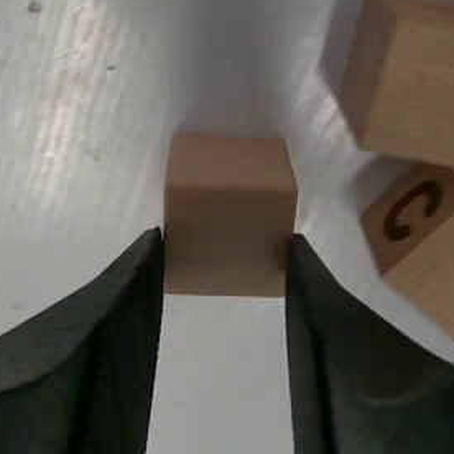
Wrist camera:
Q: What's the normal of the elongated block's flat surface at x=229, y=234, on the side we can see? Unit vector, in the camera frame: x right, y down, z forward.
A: [-0.01, 0.40, -0.92]
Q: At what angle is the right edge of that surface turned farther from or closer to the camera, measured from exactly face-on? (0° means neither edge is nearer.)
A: 0°
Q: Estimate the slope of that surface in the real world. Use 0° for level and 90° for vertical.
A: 6°
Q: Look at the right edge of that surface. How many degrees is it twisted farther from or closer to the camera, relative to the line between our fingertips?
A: 2° farther
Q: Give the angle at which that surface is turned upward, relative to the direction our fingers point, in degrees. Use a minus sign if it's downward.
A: 32
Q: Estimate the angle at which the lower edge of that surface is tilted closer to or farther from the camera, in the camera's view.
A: 24° farther
